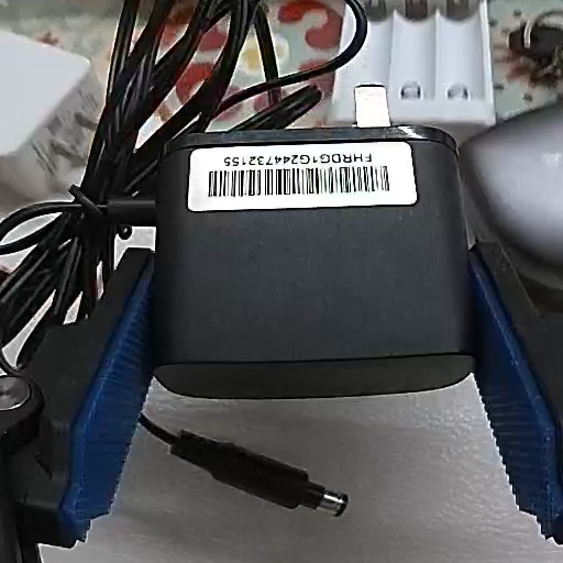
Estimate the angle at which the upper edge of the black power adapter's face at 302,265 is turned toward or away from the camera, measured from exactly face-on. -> 18° away
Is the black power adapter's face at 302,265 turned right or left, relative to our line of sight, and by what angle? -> 3° left
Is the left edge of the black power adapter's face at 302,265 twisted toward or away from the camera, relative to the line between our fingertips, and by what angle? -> 2° away
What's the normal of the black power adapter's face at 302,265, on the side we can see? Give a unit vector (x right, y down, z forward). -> (-0.07, -0.28, -0.96)
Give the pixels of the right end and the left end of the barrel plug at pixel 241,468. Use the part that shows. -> 347,507 and 138,423
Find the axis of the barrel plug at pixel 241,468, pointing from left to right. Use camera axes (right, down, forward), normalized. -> (0.90, 0.28, -0.32)
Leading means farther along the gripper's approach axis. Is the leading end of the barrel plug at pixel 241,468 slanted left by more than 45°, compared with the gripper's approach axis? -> Yes
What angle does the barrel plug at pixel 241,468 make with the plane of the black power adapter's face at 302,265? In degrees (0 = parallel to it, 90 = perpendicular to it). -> 9°
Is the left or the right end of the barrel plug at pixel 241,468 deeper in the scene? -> Left
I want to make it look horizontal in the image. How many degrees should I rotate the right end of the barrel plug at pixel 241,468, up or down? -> Turn it 22° up
